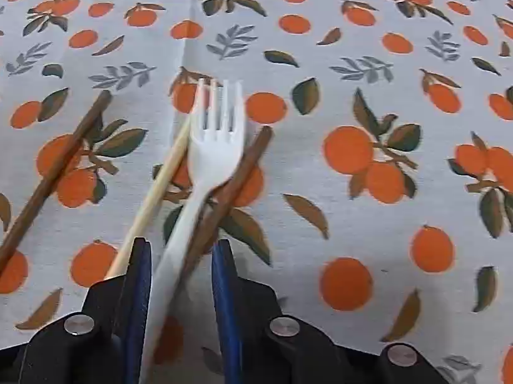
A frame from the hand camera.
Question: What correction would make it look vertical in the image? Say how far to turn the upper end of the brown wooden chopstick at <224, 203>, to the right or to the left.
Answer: Turn it left by 31°

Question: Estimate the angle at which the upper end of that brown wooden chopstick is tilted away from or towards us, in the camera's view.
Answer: Away by 27°

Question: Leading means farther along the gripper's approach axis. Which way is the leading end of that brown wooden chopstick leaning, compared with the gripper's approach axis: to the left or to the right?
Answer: Right

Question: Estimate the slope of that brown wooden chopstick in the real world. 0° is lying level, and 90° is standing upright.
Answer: 0°

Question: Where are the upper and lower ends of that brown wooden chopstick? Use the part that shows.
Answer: <269, 126> and <178, 278>

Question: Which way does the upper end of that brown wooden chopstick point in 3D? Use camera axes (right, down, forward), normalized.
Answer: [0.42, -0.77, 0.49]

